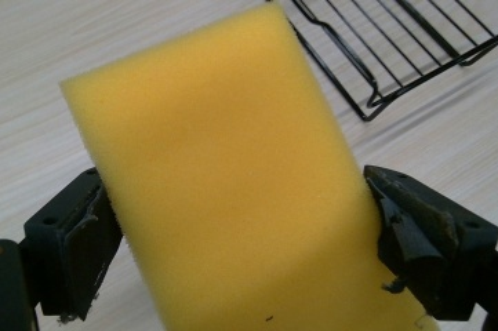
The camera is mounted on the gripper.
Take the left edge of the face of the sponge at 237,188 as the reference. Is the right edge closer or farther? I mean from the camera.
Farther.
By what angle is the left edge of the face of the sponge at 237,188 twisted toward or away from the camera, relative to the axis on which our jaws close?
Toward by 6 degrees.
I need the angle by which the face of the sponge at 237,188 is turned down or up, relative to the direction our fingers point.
Up by 21 degrees.
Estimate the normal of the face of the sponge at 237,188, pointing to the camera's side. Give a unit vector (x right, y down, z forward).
x=0.22, y=-0.07, z=-0.97
